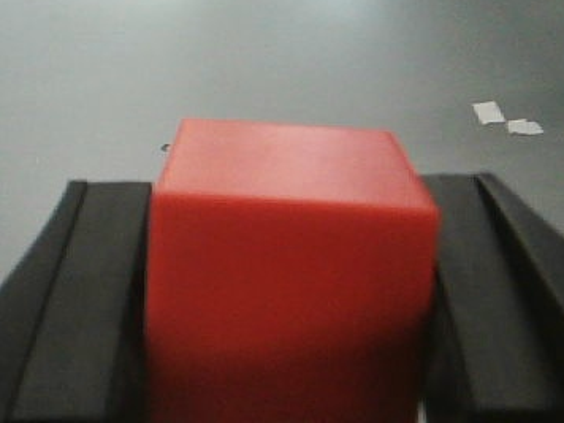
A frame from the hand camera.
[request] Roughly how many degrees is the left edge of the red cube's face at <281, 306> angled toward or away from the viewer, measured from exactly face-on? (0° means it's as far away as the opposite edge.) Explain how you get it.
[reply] Normal (right, down, forward): (0.03, 0.47, -0.88)
Result: 2° toward
